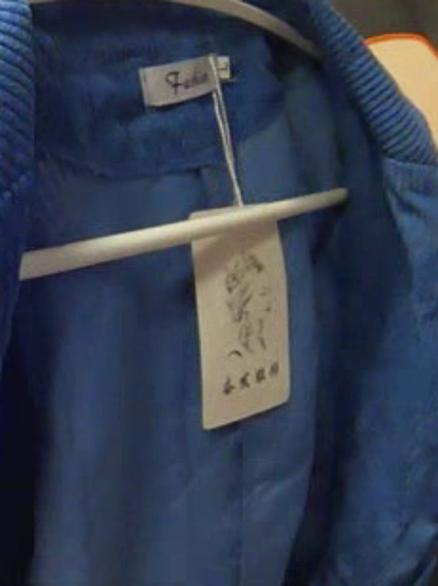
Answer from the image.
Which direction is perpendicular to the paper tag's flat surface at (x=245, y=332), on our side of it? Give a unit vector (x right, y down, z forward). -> (0.58, 0.08, -0.81)
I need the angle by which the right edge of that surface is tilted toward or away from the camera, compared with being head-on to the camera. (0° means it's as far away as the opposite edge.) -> 38° away from the camera
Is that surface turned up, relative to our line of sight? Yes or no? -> No
